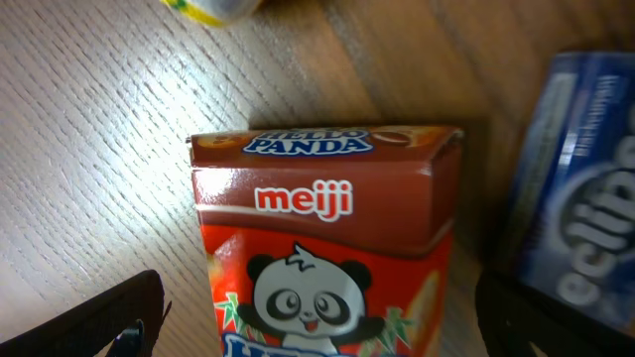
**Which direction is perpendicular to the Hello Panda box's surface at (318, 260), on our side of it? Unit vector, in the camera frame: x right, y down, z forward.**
[-0.14, 0.30, -0.94]

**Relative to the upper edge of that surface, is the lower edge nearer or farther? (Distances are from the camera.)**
farther

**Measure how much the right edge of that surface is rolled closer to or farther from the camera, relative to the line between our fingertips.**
8° closer to the camera

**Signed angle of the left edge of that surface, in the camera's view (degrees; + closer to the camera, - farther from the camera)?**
-9

